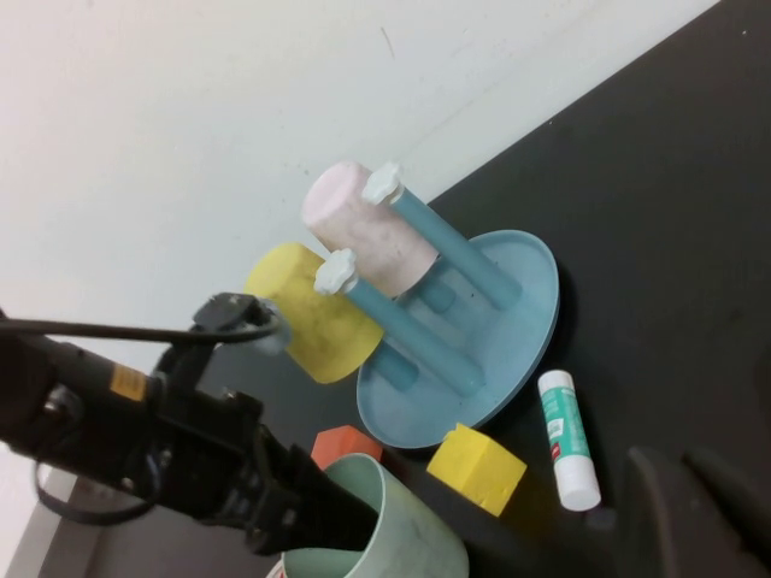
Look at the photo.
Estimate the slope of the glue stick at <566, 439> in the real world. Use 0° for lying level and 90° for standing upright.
2 degrees.
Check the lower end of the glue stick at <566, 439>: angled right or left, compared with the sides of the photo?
Right.
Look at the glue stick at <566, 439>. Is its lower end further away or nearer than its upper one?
Nearer.
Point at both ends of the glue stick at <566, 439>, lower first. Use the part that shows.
<581, 511> and <551, 371>
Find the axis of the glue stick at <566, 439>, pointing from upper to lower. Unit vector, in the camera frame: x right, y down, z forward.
(-0.02, 0.65, -0.76)
